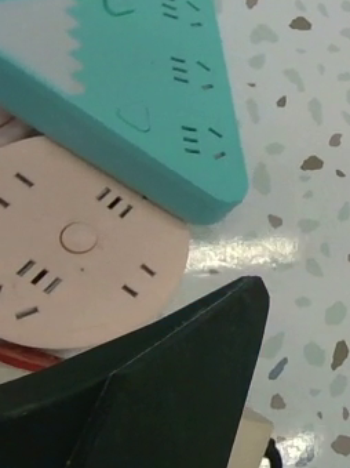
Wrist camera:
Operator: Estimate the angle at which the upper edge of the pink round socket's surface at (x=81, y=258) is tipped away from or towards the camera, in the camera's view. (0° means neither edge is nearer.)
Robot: Away by 8 degrees.
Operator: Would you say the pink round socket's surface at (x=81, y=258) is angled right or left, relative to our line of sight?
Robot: Right.
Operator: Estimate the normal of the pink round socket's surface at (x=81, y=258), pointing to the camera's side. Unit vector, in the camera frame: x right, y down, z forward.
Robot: [0.34, -0.16, -0.93]
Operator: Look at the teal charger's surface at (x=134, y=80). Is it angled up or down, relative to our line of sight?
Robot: Up.
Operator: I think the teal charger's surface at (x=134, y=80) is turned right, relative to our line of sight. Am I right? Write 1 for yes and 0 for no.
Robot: 1
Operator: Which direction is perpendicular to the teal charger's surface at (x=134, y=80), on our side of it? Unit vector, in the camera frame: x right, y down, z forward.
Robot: [0.42, -0.34, -0.84]
